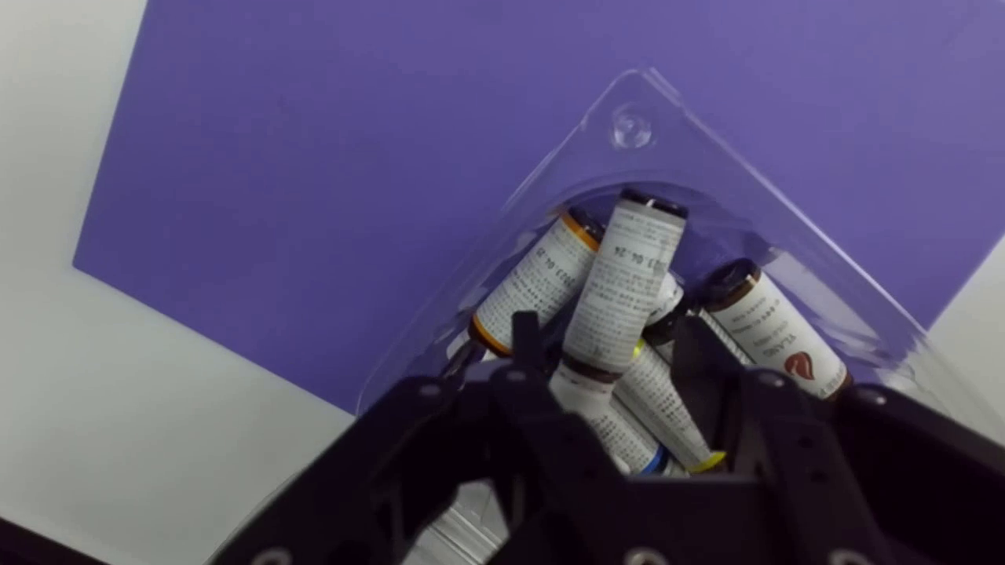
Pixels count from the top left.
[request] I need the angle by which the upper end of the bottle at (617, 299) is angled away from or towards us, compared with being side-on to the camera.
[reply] 18° towards.
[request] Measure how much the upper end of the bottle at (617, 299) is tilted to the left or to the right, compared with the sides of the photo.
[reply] 23° right.
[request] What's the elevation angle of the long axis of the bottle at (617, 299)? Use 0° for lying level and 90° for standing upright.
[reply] 2°.
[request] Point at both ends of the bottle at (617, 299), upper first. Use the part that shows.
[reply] (660, 198) and (576, 398)
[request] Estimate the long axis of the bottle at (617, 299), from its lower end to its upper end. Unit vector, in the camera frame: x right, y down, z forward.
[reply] x=0.30, y=-0.89, z=-0.33
